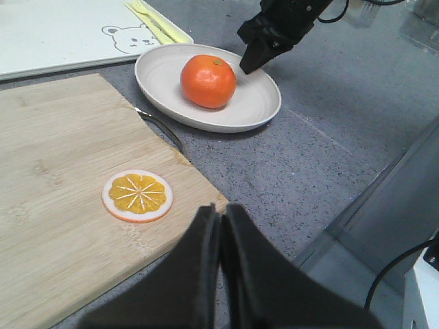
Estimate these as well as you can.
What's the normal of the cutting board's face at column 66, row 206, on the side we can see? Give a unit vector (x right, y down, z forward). (0.22, -0.68, -0.70)
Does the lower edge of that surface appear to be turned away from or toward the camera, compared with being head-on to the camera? Toward.
